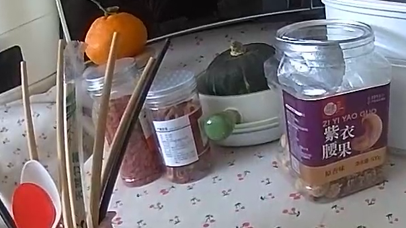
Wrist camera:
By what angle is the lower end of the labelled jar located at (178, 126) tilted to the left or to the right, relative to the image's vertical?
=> right by 13 degrees
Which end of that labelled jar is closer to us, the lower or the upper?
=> upper
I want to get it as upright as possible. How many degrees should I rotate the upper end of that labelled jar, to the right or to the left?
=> turn it left by 2 degrees
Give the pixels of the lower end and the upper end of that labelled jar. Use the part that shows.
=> (192, 181) and (166, 70)
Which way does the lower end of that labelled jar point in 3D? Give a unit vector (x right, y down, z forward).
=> [0.20, 0.92, 0.32]
